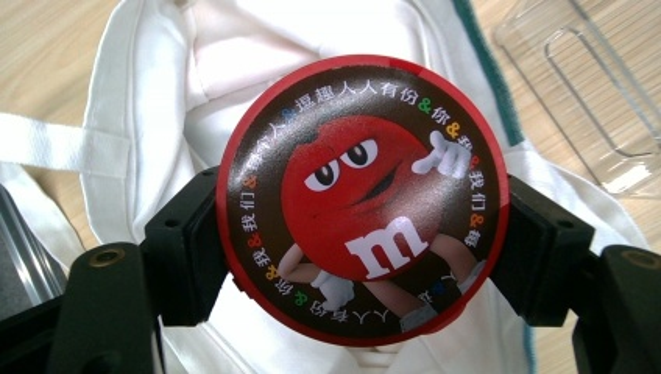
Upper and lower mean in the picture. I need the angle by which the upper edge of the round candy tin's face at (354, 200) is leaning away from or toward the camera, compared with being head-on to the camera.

toward by 7 degrees

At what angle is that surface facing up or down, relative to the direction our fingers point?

up by 12 degrees

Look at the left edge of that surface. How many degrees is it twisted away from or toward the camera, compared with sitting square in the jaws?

away by 1 degree

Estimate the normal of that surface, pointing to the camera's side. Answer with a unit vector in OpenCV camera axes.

x=-0.02, y=0.09, z=-1.00

